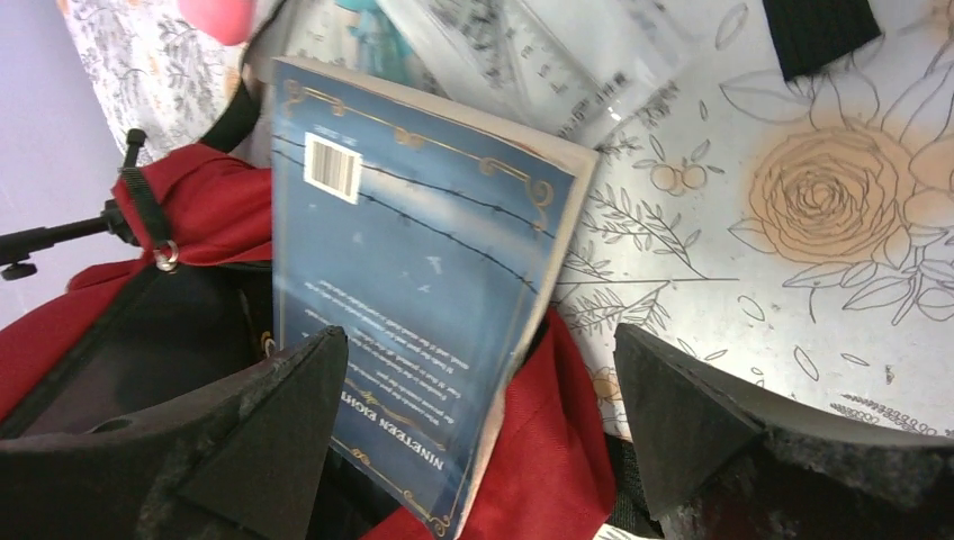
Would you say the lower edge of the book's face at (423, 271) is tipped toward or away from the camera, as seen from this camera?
away
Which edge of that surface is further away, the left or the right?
left
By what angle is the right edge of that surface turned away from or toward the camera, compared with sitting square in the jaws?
30 degrees toward
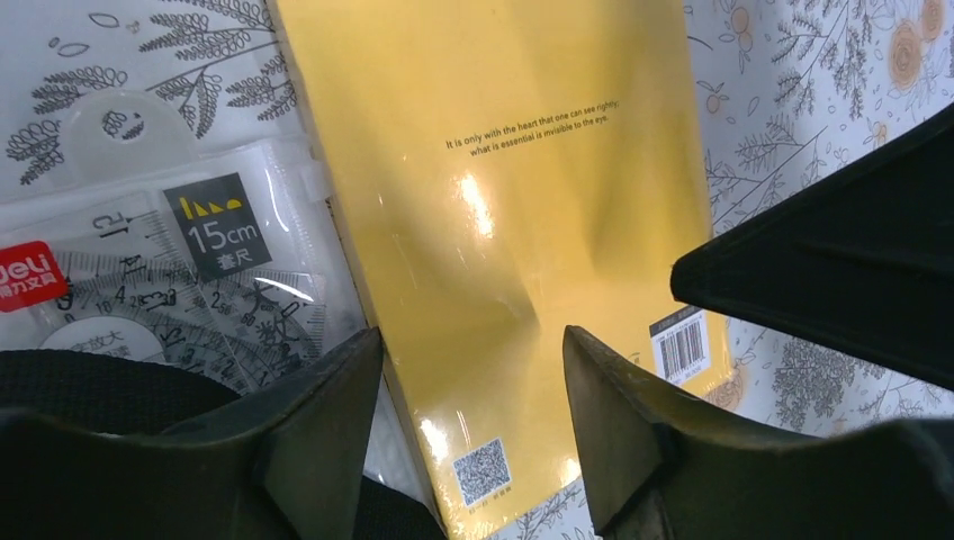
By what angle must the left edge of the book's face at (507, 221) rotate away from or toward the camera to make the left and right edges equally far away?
turn it 30 degrees away from the camera
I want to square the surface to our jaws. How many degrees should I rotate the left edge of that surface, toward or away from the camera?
turn it 27 degrees away from the camera
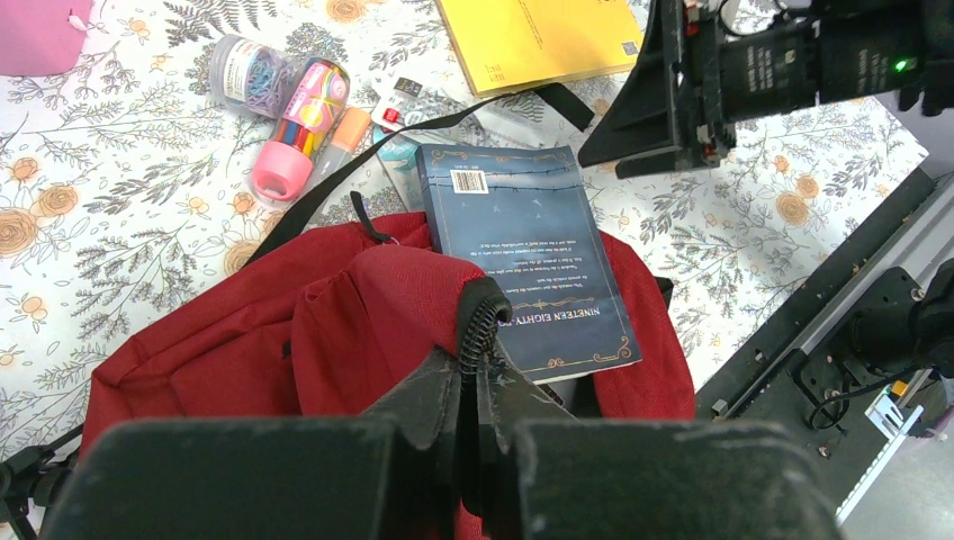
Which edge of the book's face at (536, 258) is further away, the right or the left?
right
